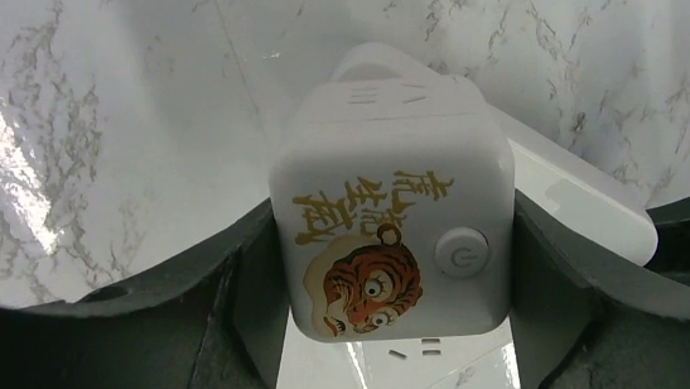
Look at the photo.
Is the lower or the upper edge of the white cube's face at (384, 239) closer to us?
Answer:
upper
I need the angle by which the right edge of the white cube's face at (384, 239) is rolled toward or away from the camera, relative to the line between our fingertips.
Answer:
1 degree away
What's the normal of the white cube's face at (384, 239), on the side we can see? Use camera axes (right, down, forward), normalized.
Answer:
x=-0.09, y=0.48, z=-0.87
